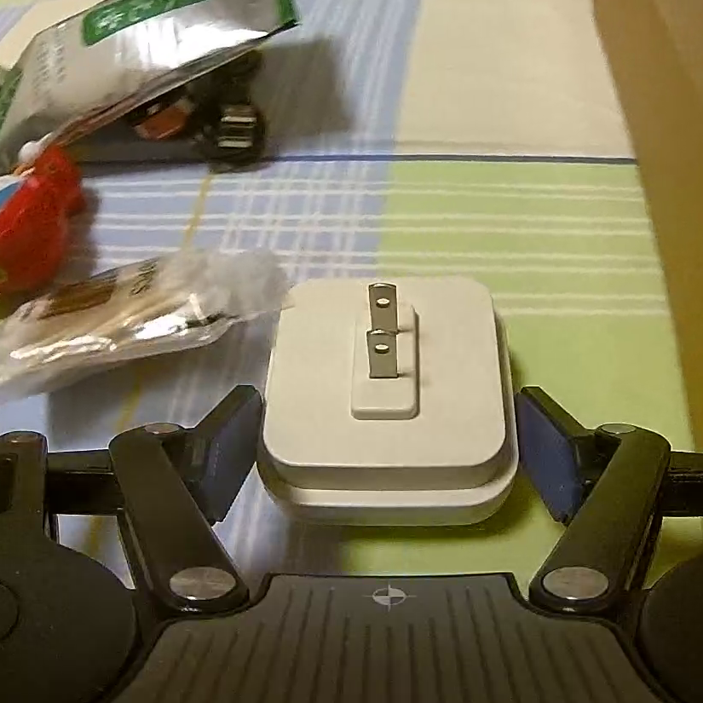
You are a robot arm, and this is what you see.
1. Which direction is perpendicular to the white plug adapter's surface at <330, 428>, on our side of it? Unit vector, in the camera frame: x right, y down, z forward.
(-0.08, -0.57, -0.82)
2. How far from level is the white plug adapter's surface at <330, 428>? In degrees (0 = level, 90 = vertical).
6 degrees
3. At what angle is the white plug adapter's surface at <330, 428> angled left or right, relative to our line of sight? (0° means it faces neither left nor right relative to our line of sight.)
7 degrees left
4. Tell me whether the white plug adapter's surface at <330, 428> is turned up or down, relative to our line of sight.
up
